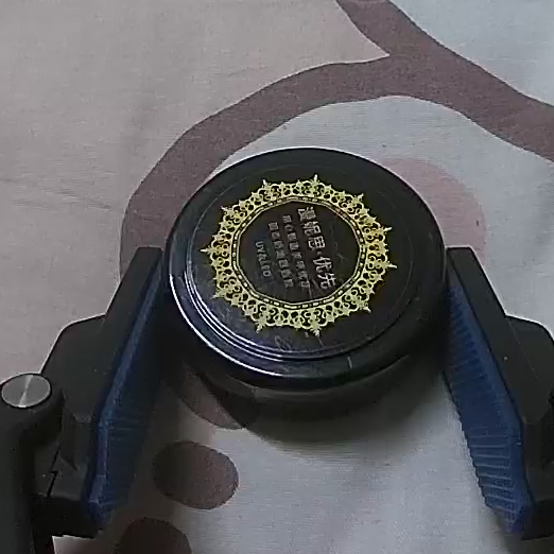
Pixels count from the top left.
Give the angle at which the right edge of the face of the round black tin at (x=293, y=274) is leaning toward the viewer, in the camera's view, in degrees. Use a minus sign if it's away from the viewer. 5
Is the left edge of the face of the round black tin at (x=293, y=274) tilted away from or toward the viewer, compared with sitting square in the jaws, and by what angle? 3° away from the viewer
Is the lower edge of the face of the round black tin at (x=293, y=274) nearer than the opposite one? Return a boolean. true
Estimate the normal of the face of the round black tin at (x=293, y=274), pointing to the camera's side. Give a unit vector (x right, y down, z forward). [-0.09, -0.48, -0.87]
